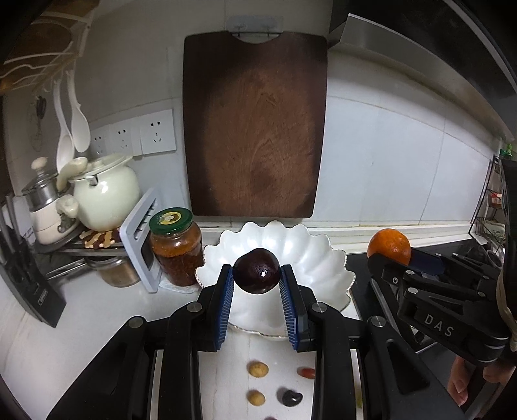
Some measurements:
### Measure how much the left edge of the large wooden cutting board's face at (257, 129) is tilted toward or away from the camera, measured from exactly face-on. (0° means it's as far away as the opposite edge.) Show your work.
Normal (right, down, forward): x=0.00, y=0.48, z=-0.88
Result: 0°.

